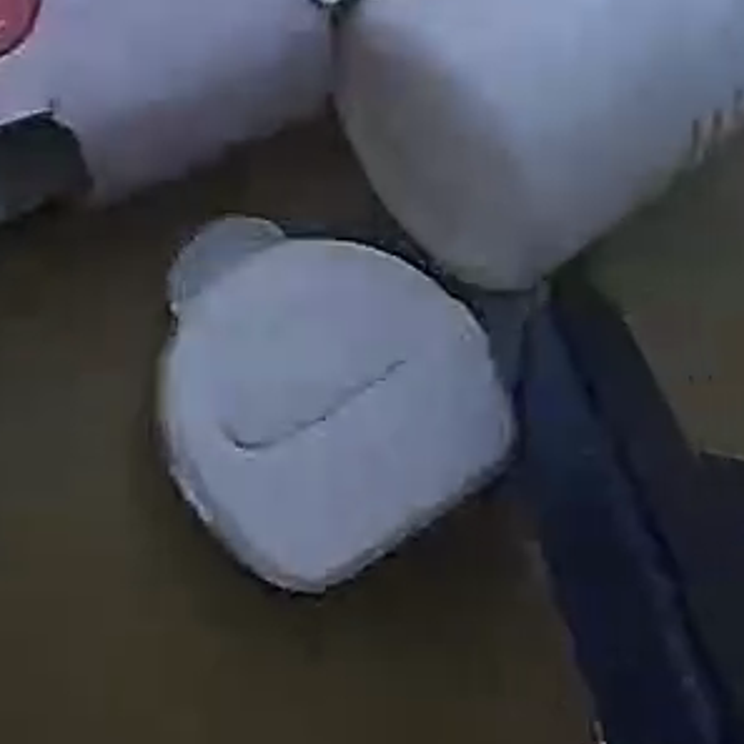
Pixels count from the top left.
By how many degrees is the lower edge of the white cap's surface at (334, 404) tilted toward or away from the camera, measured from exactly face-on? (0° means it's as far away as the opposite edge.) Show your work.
Normal (right, down, forward): x=0.12, y=-0.15, z=-0.98
Result: toward by 8 degrees
